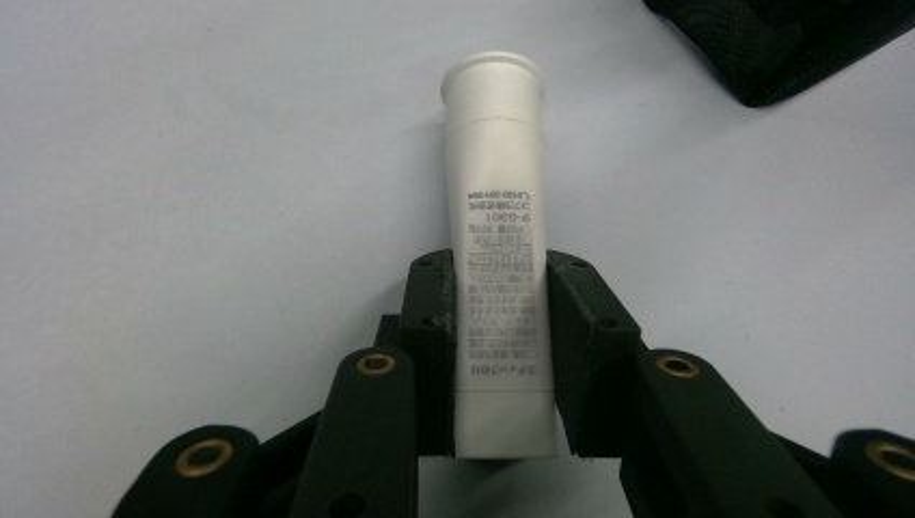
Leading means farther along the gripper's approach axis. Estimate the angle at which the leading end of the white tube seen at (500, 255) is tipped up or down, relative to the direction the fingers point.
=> up by 57 degrees
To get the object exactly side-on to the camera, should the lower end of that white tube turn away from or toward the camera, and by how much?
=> turn it away from the camera by 19 degrees
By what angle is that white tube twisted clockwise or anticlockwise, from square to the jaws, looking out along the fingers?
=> anticlockwise by 1 degree
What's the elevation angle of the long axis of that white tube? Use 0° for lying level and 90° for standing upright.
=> 6 degrees
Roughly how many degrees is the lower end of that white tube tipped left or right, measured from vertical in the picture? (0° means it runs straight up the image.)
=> right by 3 degrees
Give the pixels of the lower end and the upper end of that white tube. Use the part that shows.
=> (509, 456) and (491, 52)
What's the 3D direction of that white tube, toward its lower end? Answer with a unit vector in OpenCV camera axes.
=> (0.02, 0.96, -0.26)
